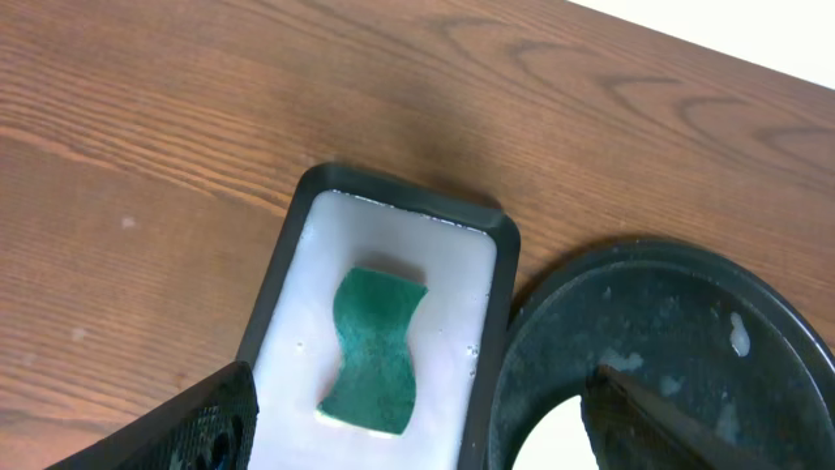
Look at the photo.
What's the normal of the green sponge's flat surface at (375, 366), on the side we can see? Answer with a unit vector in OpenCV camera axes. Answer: [0.15, -0.34, -0.93]
